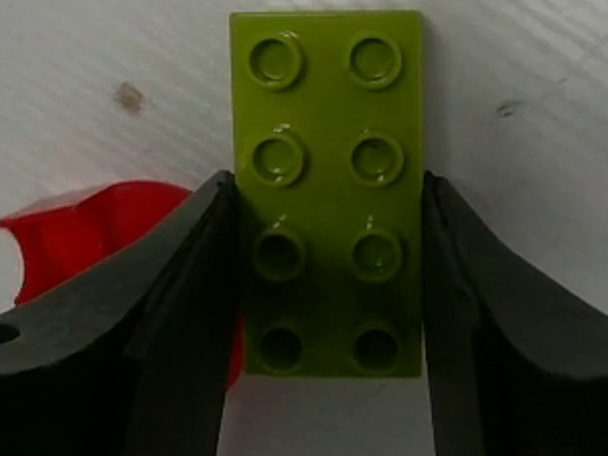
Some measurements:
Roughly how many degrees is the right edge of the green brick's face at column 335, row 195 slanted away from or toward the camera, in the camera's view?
Toward by 4°
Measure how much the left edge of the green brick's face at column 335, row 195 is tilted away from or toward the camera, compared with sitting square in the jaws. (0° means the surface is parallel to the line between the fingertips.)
Away by 2°
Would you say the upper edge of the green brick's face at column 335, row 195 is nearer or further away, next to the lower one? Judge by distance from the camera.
Nearer
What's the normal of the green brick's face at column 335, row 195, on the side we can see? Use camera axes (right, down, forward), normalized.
(-0.11, 0.22, -0.97)
